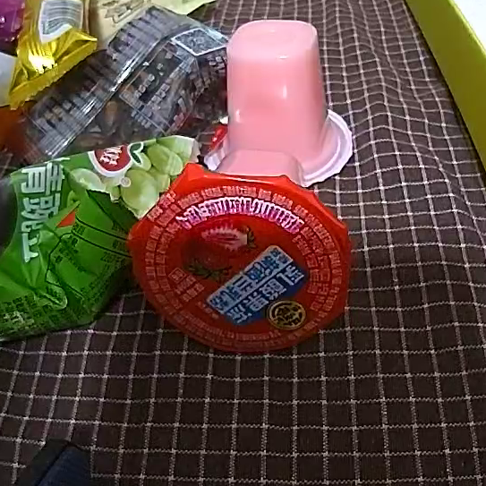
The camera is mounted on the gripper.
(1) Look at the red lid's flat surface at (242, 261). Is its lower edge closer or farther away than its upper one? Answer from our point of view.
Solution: Farther away.
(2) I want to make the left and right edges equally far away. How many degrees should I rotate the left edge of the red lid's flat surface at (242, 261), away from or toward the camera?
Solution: Turn it 9 degrees toward the camera.
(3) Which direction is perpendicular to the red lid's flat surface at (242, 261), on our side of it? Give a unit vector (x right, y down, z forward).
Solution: x=-0.14, y=0.51, z=-0.85
